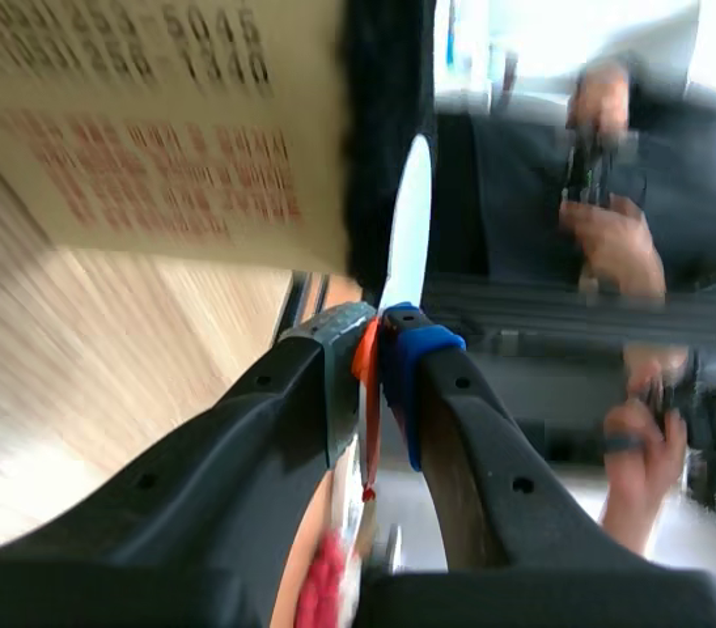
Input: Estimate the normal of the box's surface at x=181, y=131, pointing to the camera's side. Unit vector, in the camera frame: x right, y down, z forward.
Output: x=-0.25, y=0.76, z=-0.60
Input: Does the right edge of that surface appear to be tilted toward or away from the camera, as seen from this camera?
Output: Toward
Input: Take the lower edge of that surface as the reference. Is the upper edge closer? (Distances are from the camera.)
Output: Yes
